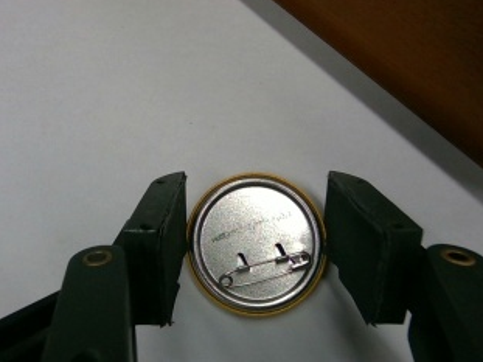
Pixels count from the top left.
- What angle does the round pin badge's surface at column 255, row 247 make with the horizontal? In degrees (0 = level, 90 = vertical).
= 3°
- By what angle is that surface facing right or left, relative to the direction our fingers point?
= Left by 5°
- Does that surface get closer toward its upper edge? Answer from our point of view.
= No
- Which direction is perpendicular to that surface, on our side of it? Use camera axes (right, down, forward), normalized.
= [-0.02, -0.34, -0.94]
